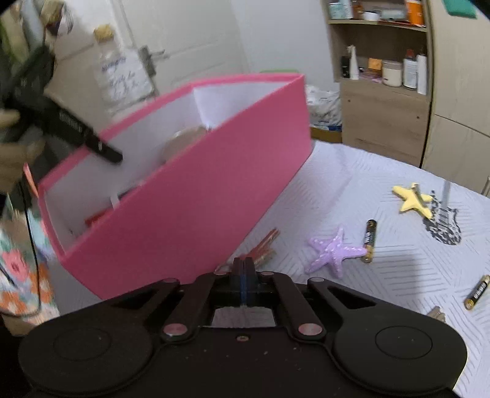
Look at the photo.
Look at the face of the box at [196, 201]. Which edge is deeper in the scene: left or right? the right edge
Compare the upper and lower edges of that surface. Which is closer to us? the upper edge
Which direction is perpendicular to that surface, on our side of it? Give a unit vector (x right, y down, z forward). (0.78, 0.26, -0.57)
